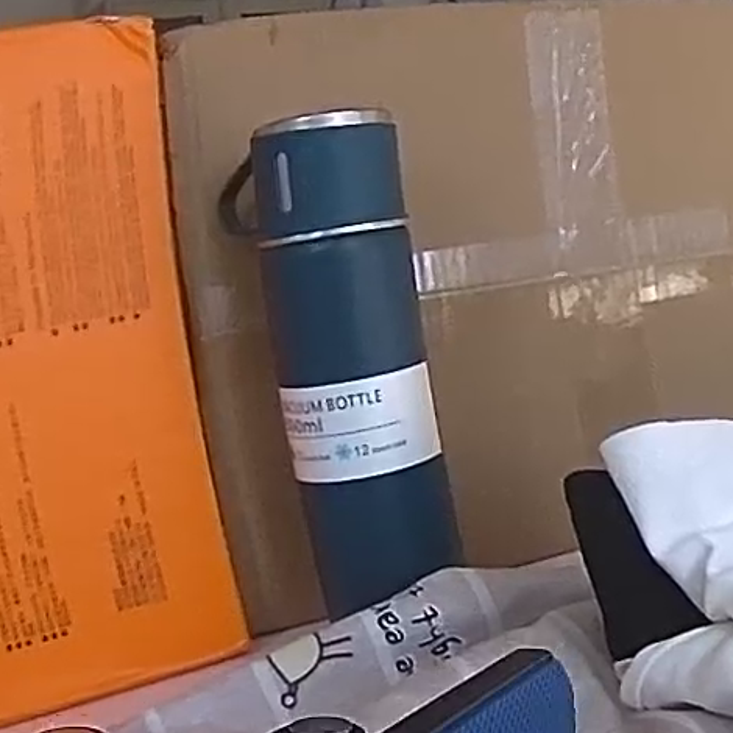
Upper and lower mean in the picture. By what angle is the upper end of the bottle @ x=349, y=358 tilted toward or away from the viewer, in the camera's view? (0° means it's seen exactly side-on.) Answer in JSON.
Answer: {"direction": "toward", "degrees": 4}
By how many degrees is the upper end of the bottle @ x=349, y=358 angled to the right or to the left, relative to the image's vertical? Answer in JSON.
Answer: {"direction": "left", "degrees": 11}
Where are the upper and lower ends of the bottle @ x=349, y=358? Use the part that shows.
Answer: x=309, y=113 and x=405, y=599
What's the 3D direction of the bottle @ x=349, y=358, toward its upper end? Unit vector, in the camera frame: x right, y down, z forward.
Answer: (-0.21, -0.98, -0.07)
